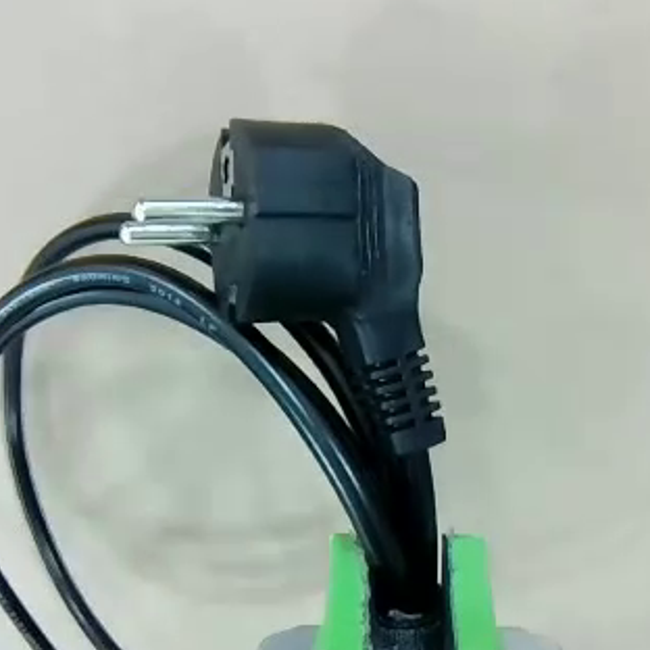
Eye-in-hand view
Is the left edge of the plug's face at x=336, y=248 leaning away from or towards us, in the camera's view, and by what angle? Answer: 18° towards
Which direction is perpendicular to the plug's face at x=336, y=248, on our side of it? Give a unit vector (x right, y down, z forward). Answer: (0.30, 0.16, -0.94)
